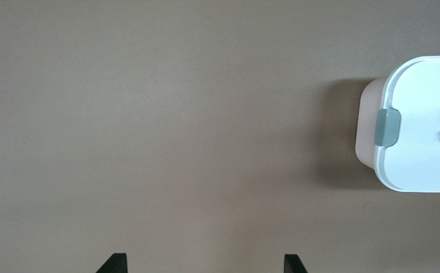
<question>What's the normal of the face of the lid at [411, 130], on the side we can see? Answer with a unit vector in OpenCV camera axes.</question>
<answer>(0.04, 0.12, -0.99)</answer>
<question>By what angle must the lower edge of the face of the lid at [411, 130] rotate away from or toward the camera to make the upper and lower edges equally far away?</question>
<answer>turn it toward the camera by 9 degrees</answer>
